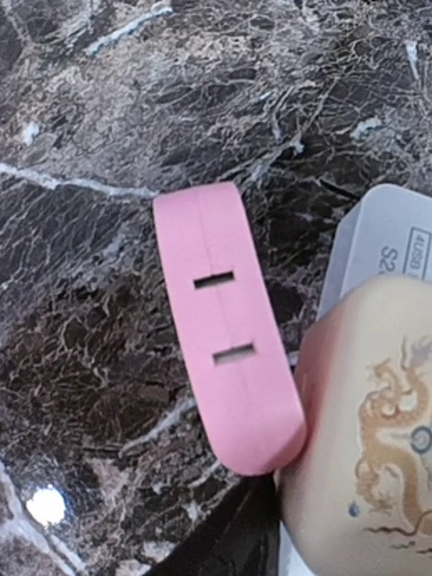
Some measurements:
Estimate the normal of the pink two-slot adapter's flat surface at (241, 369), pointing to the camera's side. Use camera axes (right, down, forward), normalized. [-0.04, -0.23, -0.97]
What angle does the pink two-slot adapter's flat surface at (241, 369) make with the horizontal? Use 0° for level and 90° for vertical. 4°
